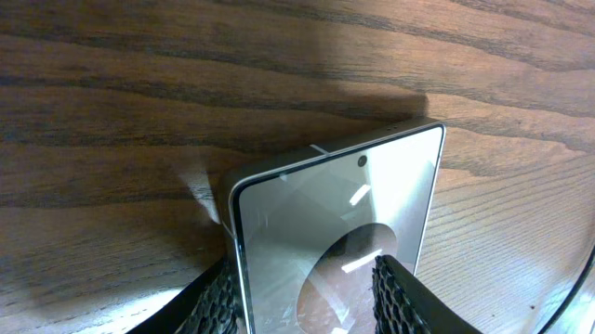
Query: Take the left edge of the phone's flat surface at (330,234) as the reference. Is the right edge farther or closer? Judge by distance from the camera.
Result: farther
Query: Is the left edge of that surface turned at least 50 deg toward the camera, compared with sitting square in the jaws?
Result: no
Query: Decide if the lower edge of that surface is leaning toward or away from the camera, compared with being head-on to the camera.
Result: away from the camera
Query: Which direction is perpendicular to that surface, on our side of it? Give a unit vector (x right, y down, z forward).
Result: [0.52, 0.35, -0.78]
